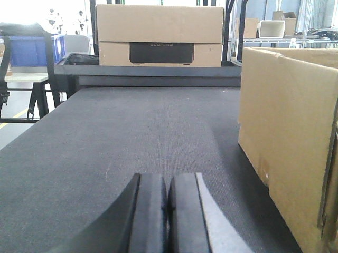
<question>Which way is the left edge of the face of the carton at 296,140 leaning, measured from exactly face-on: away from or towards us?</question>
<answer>Away from us</answer>
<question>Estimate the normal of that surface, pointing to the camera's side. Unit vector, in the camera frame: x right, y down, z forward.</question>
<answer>(-1.00, 0.04, 0.02)</answer>
